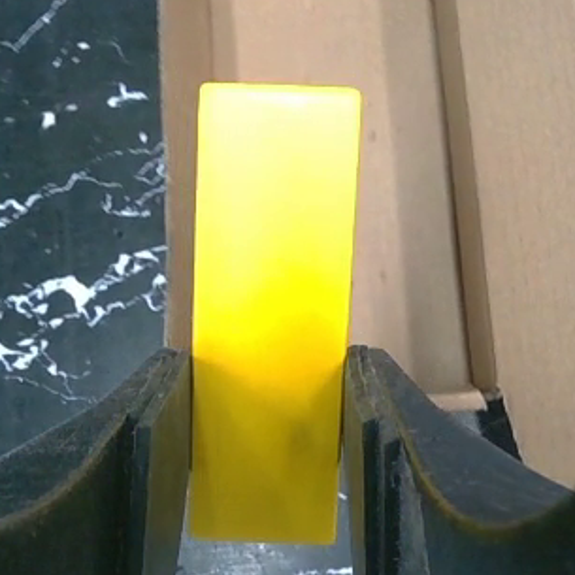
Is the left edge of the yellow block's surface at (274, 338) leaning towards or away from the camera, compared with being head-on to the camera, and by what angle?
3° away.
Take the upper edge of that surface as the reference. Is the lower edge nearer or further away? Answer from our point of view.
Further away.
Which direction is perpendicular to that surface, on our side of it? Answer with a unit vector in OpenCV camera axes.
x=-0.03, y=0.19, z=-0.98
